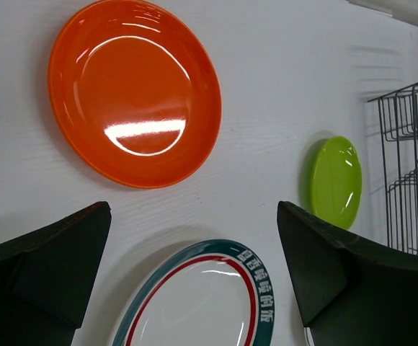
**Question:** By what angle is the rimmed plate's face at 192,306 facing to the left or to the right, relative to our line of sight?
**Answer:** to the right by 39°

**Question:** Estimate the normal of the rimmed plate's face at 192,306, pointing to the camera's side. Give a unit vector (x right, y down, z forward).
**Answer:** x=0.63, y=0.03, z=-0.78

